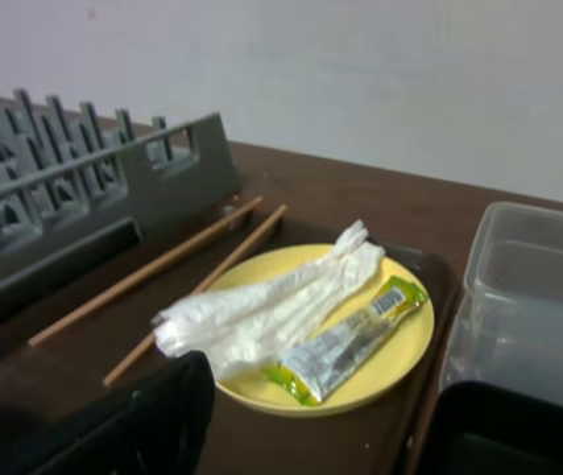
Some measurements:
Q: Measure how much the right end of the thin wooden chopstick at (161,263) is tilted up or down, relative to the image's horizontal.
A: Up by 31°.
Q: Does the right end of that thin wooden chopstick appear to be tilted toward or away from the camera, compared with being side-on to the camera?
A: Away.
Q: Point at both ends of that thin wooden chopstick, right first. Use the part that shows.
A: (263,201) and (28,343)
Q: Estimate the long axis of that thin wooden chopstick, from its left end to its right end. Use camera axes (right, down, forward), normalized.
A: (0.64, -0.48, 0.60)
